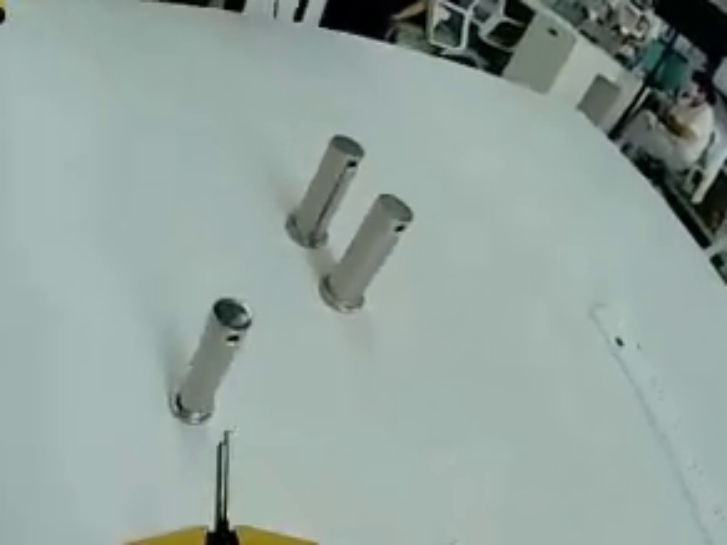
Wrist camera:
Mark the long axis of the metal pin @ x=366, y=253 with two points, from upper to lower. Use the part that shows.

x=399, y=199 and x=332, y=307

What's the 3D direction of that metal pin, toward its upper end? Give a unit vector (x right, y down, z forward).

x=0.45, y=-0.68, z=-0.57

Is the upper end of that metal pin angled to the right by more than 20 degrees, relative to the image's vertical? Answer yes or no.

Yes.

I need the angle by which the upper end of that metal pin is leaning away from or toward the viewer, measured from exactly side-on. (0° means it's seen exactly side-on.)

34 degrees toward.

